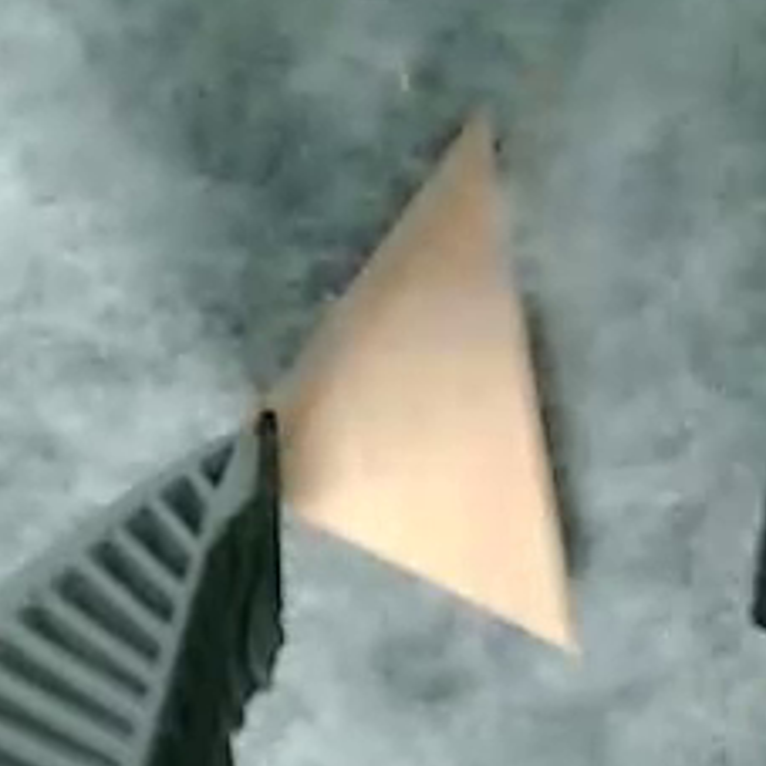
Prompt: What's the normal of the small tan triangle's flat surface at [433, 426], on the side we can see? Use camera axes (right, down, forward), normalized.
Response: [0.02, 0.50, -0.87]

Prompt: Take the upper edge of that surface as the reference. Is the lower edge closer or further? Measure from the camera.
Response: further

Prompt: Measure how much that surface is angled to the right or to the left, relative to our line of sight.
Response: 3 degrees to the right

